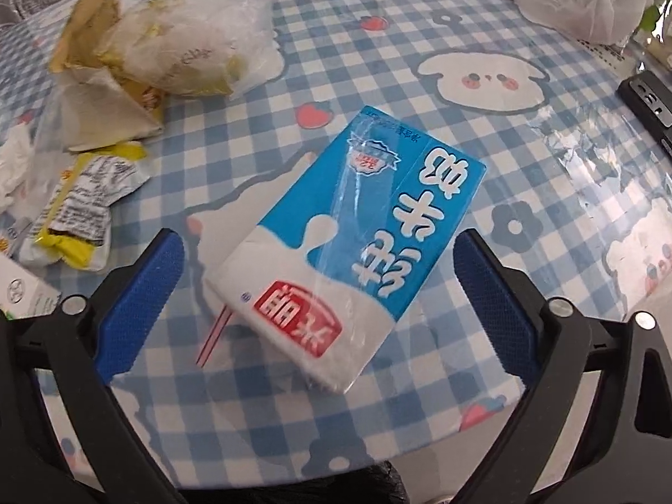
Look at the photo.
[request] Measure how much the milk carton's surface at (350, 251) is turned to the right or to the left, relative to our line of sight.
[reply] 0 degrees.
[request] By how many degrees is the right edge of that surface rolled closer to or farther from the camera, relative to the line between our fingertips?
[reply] Closer by 4 degrees.
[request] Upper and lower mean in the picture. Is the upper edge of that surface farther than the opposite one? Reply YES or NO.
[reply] YES
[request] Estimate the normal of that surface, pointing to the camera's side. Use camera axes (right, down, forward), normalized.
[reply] x=-0.04, y=-0.33, z=-0.94
